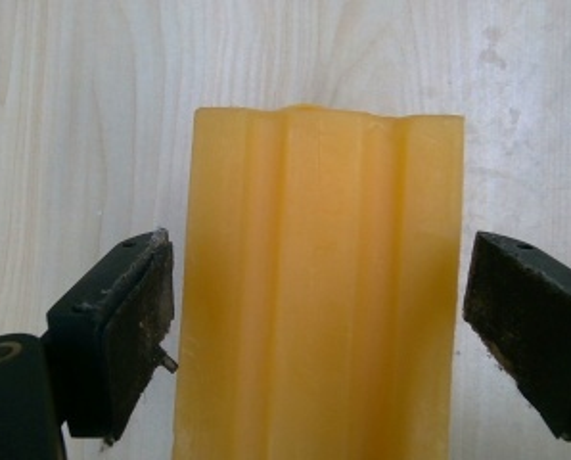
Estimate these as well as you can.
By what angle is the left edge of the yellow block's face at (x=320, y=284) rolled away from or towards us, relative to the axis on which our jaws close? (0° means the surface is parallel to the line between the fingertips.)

4 degrees away from us

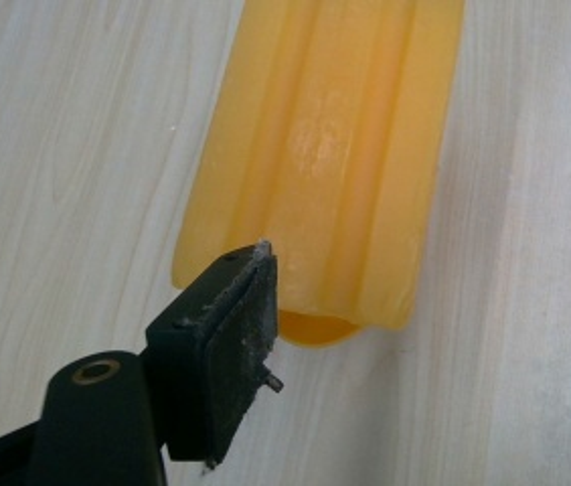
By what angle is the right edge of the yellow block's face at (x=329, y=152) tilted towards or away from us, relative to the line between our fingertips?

3 degrees towards us

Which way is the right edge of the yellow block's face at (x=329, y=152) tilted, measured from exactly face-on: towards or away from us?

towards us

